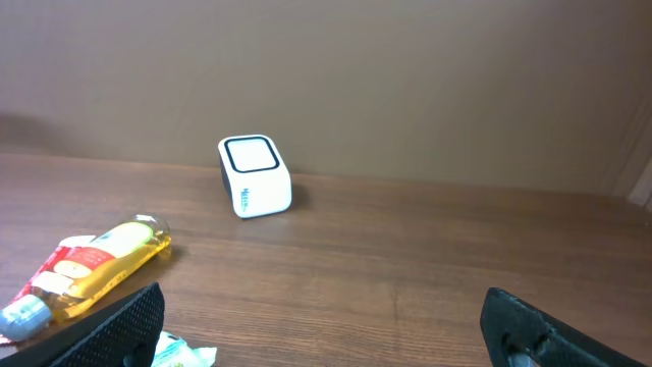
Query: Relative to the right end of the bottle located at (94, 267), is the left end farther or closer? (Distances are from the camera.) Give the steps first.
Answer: Ends: left (1, 333); right (162, 219)
Axis, right to left (right, down, forward): x=-0.35, y=0.45, z=-0.82
Result: Closer
